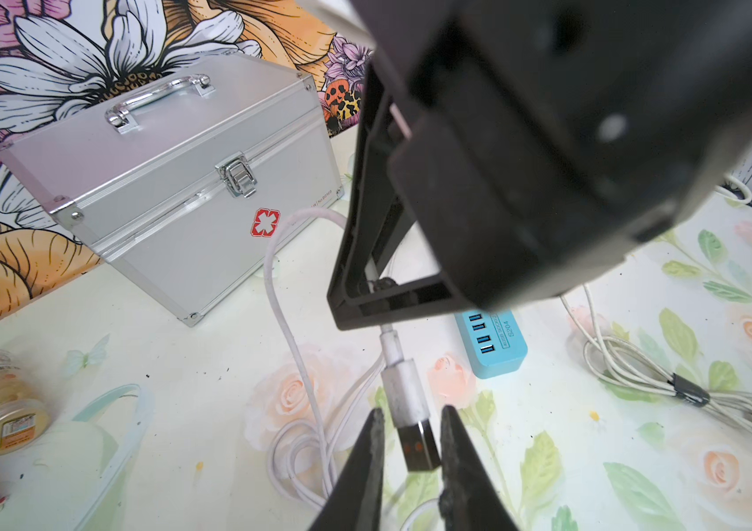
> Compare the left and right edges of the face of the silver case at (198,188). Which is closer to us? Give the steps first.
Normal (right, down, forward): [0.76, 0.43, -0.49]
Result: Left.
